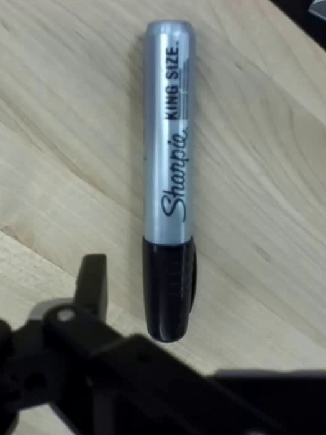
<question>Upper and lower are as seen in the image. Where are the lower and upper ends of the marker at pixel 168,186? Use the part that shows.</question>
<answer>168,341 and 169,20</answer>
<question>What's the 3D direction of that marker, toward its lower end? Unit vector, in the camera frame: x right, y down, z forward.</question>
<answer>x=0.00, y=0.96, z=0.28</answer>
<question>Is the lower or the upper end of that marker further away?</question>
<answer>lower</answer>
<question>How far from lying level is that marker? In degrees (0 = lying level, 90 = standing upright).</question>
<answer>0°</answer>
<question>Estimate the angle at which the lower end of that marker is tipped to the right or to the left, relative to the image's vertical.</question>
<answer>0°</answer>
